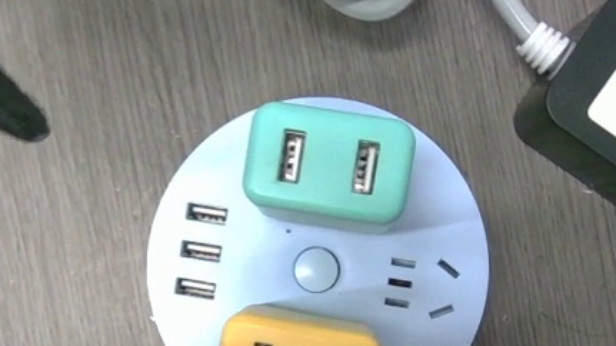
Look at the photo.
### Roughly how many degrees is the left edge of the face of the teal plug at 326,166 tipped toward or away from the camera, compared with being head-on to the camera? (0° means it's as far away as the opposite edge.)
away by 1 degree

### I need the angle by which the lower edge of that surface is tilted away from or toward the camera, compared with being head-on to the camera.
toward by 8 degrees

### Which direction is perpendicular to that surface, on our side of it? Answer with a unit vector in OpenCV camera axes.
x=-0.05, y=-0.14, z=-0.99

